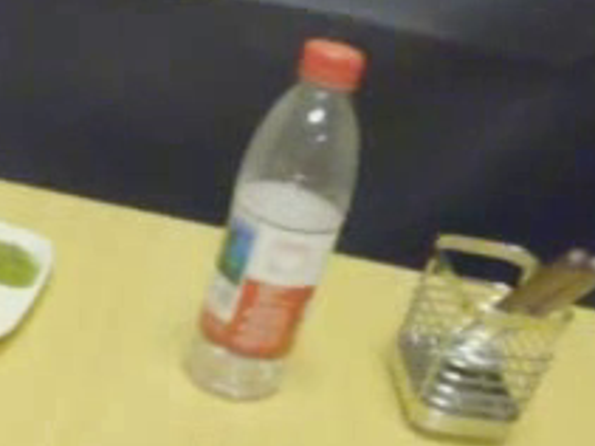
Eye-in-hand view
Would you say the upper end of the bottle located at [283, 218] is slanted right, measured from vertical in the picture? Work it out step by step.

Ends: upper [334, 40]; lower [224, 394]
Result: Yes

